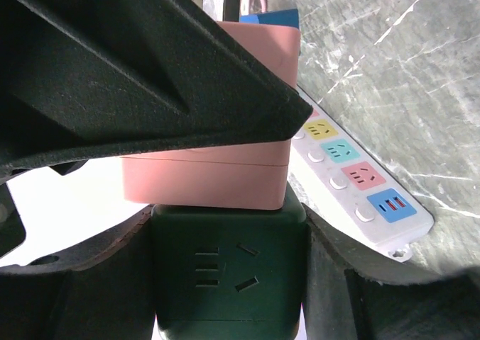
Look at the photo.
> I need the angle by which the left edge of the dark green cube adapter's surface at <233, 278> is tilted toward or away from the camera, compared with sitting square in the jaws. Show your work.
Normal (right, down, forward): (-0.01, 0.22, -0.97)
Line between the fingertips: (1.00, 0.01, -0.02)
Result: 1 degree toward
